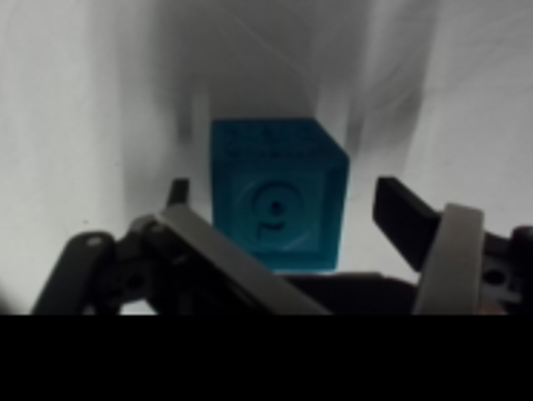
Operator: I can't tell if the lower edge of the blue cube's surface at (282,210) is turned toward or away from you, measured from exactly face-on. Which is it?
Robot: away from me
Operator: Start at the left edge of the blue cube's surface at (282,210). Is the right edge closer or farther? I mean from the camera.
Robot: farther
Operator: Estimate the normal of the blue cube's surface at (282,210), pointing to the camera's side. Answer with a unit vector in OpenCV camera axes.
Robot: x=0.13, y=0.45, z=-0.88
